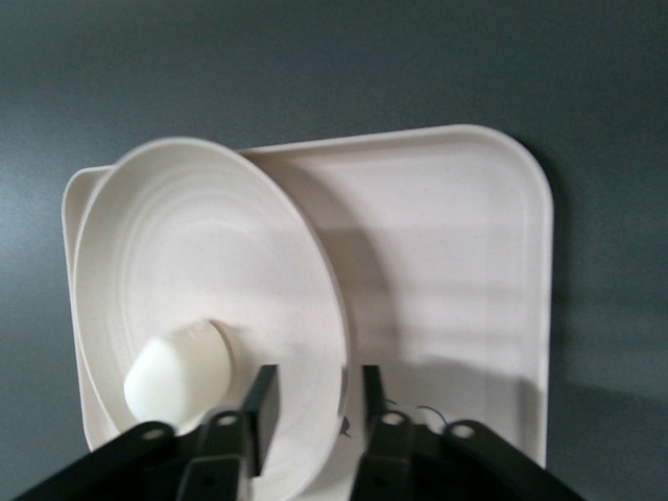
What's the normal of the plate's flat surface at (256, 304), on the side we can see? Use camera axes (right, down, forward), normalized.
(-0.45, 0.11, -0.89)
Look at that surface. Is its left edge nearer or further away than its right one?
further away
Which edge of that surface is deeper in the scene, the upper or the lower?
the lower edge
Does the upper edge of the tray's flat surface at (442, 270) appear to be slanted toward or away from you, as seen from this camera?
toward me
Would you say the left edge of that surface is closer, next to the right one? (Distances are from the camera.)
no
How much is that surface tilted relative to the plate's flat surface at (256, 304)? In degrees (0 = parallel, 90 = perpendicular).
2 deg
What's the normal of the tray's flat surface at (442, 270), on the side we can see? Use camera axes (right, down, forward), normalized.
(-0.47, 0.14, -0.87)
